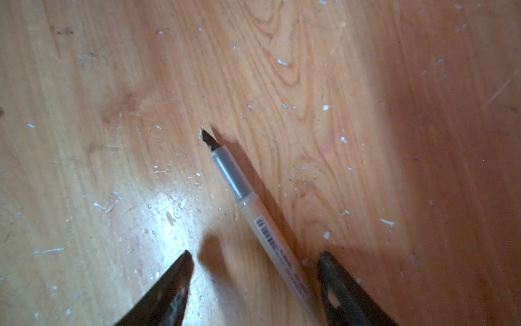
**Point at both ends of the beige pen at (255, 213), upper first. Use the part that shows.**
(204, 128) and (321, 323)

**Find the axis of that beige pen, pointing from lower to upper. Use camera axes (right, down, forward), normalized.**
x=-0.55, y=-0.84, z=0.03

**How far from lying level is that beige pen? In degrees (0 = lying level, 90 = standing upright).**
0 deg

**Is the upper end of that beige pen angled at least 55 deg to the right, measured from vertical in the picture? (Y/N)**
N

